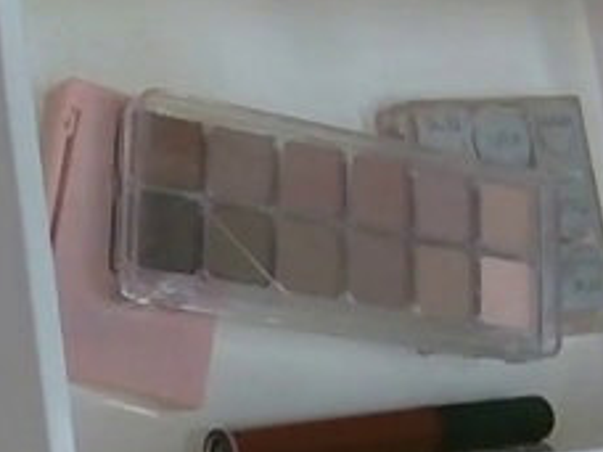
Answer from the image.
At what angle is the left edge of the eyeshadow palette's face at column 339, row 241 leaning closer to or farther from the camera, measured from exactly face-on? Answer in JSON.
{"direction": "closer", "degrees": 39}
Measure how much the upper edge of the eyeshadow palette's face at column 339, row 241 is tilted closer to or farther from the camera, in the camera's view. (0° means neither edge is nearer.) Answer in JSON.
{"direction": "farther", "degrees": 16}
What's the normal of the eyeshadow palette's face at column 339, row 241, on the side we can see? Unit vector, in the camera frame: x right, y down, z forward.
x=0.59, y=-0.23, z=-0.77
